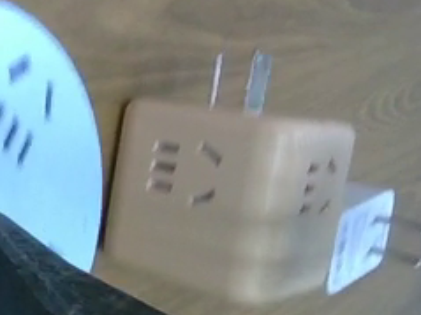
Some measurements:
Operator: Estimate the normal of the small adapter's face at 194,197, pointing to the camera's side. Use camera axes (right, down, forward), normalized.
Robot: (-0.43, 0.02, -0.90)
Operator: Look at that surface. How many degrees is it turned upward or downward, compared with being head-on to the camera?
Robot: 4° downward
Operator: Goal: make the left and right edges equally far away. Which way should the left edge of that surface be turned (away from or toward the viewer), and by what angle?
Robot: turn it 27° toward the viewer
